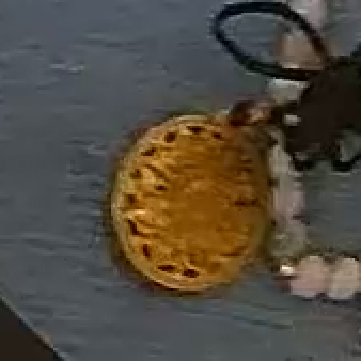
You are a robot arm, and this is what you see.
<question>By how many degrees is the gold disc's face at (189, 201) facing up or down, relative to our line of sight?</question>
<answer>14 degrees up</answer>
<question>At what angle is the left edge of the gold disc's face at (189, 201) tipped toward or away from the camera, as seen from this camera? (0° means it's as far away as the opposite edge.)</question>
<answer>22 degrees toward the camera</answer>
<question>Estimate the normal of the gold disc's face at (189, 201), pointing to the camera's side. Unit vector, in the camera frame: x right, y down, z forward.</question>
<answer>[0.35, -0.24, -0.90]</answer>
